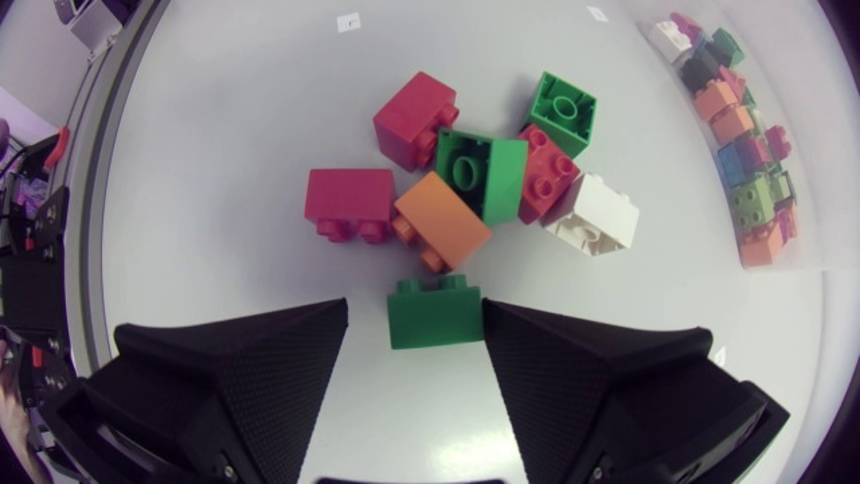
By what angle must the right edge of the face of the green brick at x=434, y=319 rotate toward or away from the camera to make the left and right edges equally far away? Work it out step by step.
Normal (right, down, forward): [0.05, -0.11, -0.99]
Result: Turn it 4° toward the camera
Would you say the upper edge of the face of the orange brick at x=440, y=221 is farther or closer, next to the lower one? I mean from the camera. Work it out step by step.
Normal (right, down, forward): [0.01, -0.12, -0.99]
Result: Farther
